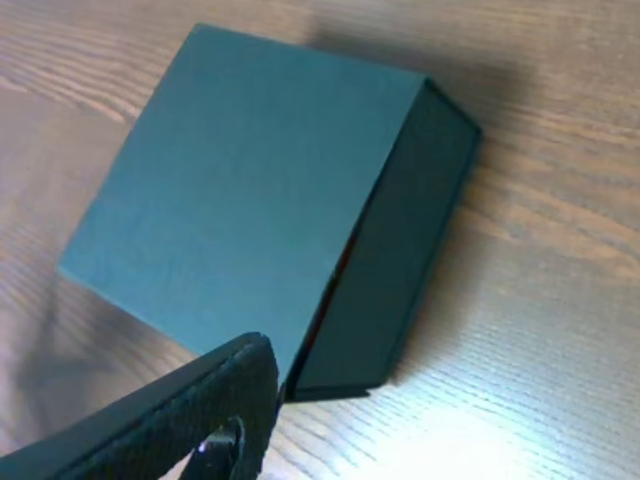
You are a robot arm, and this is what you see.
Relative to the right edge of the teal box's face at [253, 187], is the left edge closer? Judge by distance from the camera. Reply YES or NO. NO
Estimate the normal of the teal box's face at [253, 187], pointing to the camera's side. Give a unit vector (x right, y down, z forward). [-0.61, -0.22, -0.76]
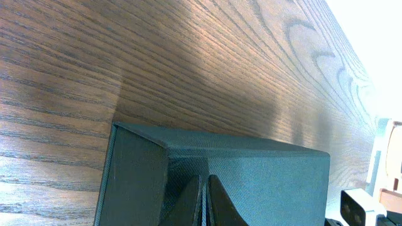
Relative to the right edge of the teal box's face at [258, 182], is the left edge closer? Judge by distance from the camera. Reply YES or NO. YES
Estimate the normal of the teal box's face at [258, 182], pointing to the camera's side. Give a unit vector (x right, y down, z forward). [0.62, 0.06, -0.79]
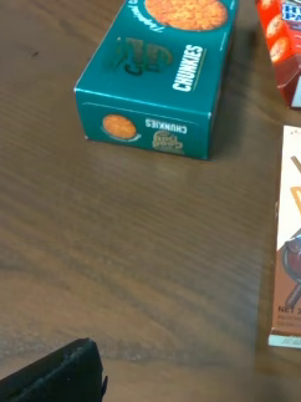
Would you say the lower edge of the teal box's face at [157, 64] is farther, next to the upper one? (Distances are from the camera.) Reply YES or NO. NO
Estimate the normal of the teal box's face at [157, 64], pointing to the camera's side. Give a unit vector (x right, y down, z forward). [-0.07, -0.59, -0.80]
